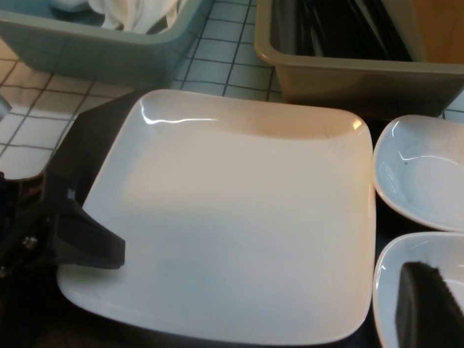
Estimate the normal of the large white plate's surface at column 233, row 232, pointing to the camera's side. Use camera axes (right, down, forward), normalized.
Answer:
(-0.07, -0.60, -0.80)
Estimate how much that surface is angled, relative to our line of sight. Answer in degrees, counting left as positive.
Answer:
5
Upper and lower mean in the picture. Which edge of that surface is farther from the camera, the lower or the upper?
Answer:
upper
